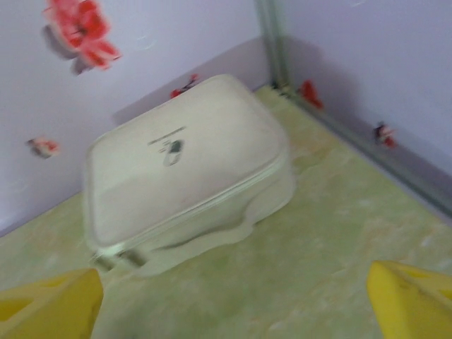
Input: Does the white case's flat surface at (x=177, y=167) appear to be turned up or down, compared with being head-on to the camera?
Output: Up
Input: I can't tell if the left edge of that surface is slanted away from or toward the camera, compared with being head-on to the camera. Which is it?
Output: Away
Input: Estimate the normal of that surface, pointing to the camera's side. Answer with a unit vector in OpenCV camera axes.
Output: x=-0.30, y=-0.62, z=-0.73
